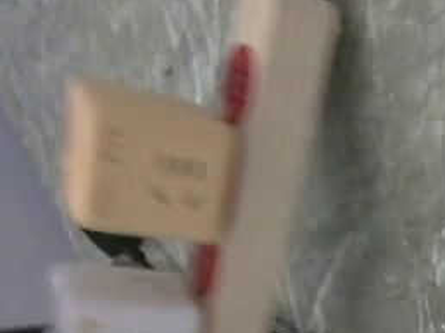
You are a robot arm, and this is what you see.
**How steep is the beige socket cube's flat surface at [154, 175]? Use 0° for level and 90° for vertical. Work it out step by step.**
Normal (right, down, forward): (0.25, 0.18, -0.95)
Up: (-0.85, 0.26, -0.46)
Result: 75 degrees

